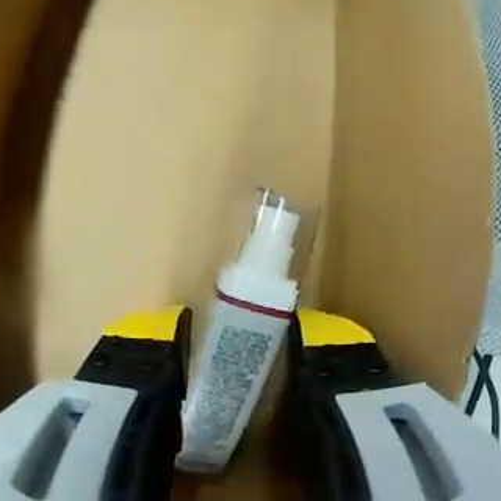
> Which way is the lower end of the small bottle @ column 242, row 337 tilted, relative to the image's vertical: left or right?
left
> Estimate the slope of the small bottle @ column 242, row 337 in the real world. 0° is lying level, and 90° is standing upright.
8°
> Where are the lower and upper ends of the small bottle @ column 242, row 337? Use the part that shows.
column 192, row 473 and column 284, row 195
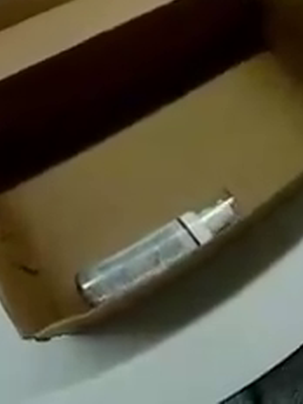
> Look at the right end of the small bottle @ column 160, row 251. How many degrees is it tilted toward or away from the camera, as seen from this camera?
away by 7°
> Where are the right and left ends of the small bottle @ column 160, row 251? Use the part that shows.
column 236, row 202 and column 80, row 292
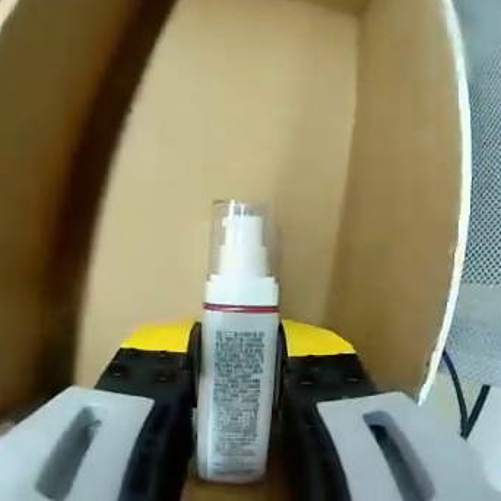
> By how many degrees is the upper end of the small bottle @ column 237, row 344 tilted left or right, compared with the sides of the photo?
right by 2°
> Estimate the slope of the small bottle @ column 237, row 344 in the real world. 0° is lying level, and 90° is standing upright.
13°
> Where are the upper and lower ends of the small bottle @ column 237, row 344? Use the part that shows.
column 242, row 201 and column 232, row 482
